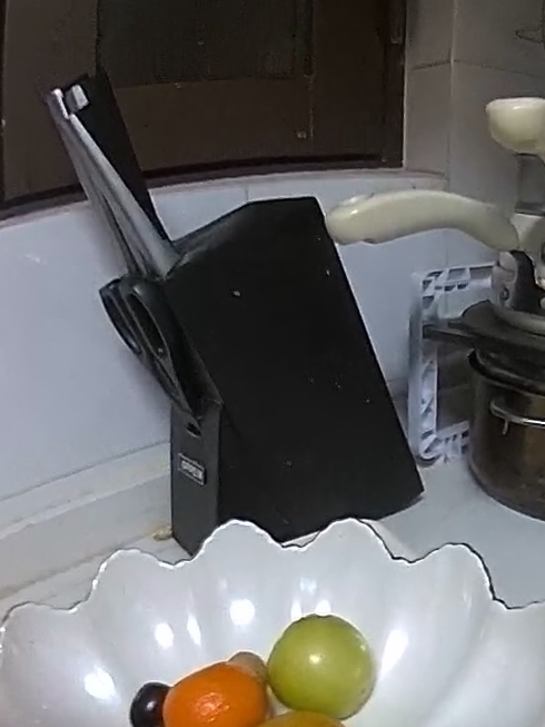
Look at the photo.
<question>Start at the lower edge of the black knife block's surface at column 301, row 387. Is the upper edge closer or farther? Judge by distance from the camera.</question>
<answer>Closer.</answer>
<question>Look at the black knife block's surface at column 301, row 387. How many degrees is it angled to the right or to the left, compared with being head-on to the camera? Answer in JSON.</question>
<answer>{"direction": "right", "degrees": 31}</answer>
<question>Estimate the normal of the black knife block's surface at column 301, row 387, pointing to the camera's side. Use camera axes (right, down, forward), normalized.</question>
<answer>[0.47, 0.16, -0.87]</answer>
